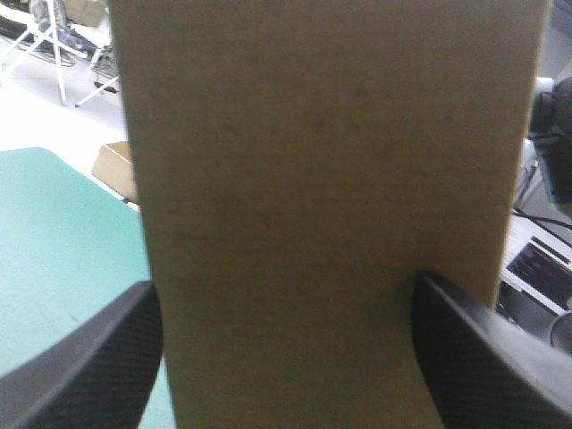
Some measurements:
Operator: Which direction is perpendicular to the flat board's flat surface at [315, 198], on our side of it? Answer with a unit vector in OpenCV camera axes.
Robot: x=0.03, y=0.35, z=-0.94
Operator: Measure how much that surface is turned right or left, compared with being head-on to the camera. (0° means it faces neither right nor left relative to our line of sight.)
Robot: 6° right.
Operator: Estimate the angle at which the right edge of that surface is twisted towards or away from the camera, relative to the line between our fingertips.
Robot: 1° away from the camera.
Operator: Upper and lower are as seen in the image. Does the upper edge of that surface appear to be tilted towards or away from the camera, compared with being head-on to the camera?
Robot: Towards the camera.
